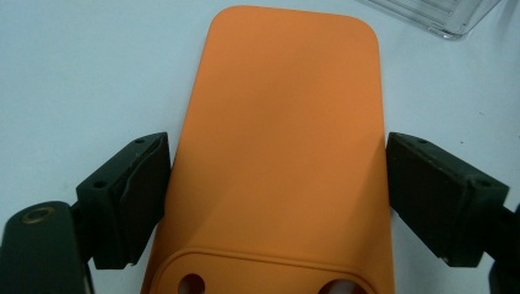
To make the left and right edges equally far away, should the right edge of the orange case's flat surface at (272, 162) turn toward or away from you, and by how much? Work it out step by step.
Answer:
Normal (right, down, forward): [0.01, -0.39, -0.92]
Result: turn it 3 degrees toward me
